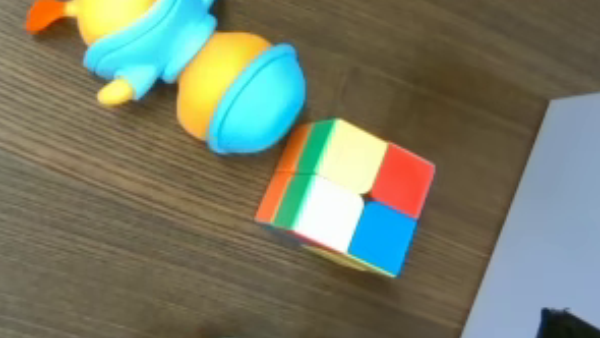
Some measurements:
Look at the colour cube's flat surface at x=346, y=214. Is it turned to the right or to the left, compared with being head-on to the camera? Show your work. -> Normal (right, down, forward): (0.37, -0.02, -0.93)
Result: right
